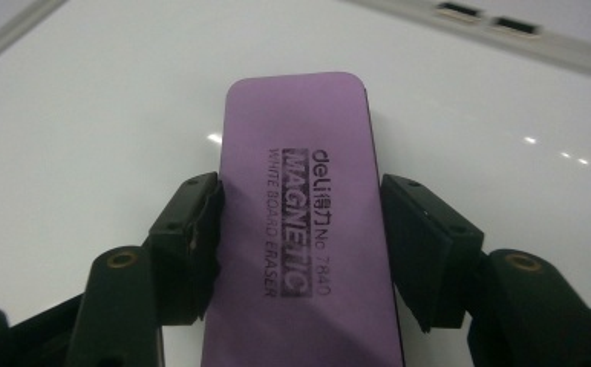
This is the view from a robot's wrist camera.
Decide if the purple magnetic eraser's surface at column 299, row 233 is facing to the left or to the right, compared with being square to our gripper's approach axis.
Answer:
to the left
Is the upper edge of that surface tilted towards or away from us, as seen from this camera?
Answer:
away from us
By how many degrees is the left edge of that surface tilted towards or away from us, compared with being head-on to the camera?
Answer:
2° away from us
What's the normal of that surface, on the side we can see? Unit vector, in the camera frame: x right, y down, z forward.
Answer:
(-0.04, -0.39, -0.92)
